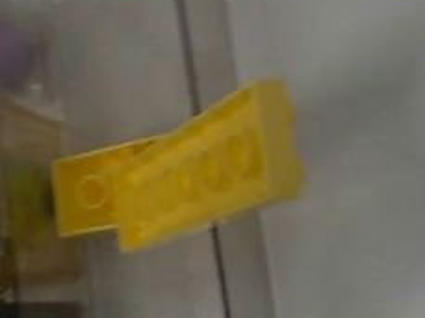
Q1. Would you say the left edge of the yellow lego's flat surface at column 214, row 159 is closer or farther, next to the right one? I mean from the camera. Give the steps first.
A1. Normal (right, down, forward): (-0.87, -0.03, -0.49)
Result: farther

